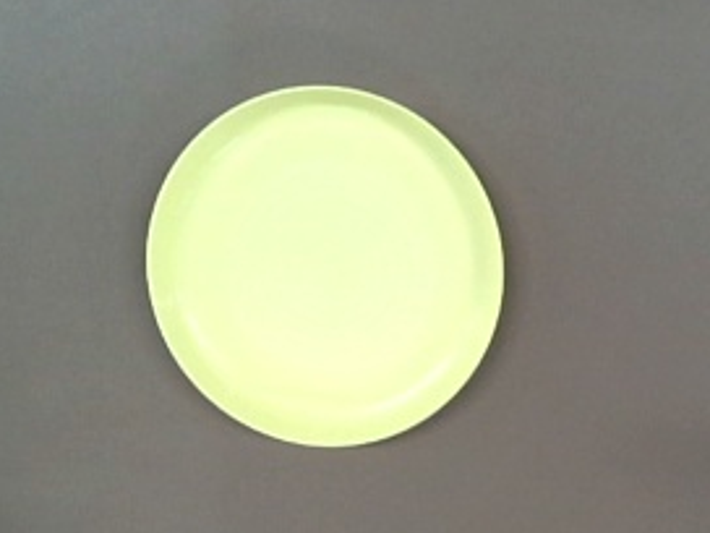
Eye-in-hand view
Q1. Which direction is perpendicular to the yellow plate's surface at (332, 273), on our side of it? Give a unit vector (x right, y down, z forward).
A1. x=-0.09, y=0.11, z=-0.99

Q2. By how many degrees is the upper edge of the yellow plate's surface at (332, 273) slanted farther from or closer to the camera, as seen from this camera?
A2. 7 degrees closer to the camera

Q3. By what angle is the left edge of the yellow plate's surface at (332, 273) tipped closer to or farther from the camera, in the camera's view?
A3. 6 degrees farther from the camera

